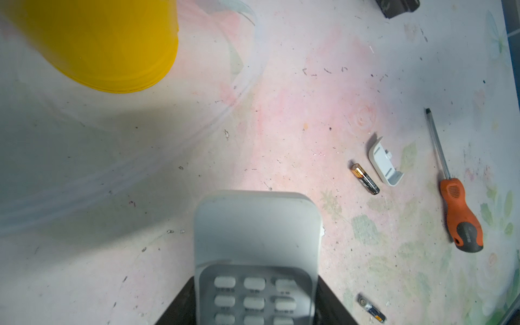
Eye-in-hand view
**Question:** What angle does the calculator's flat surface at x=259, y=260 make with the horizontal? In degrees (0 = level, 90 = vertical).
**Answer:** 23°

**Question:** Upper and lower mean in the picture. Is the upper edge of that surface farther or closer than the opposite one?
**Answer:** Closer

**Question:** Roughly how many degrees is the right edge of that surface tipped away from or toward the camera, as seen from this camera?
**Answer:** 1° away from the camera

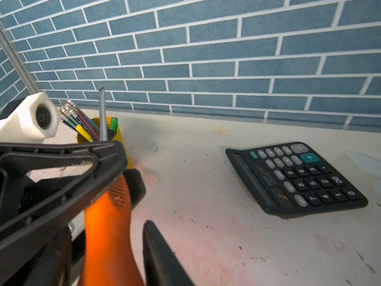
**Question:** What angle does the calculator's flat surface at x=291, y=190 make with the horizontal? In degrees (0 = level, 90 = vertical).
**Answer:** 6°

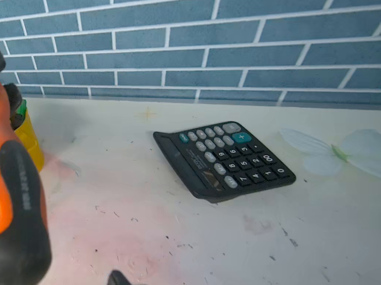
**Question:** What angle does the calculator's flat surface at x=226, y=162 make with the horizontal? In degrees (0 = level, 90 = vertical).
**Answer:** 7°

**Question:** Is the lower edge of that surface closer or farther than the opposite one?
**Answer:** Closer

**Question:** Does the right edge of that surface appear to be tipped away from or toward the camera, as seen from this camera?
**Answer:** Away from the camera

